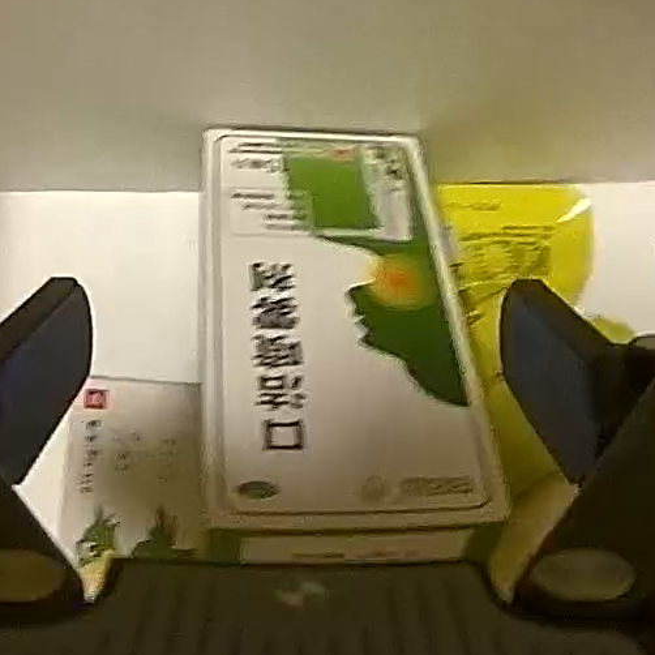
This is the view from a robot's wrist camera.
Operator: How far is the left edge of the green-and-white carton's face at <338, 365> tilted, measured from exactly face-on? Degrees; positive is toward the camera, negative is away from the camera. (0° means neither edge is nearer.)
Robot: 11
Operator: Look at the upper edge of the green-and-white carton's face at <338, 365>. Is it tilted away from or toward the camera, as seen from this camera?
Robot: away
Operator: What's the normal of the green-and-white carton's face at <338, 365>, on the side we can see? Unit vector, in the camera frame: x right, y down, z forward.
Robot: (0.14, -0.64, -0.75)
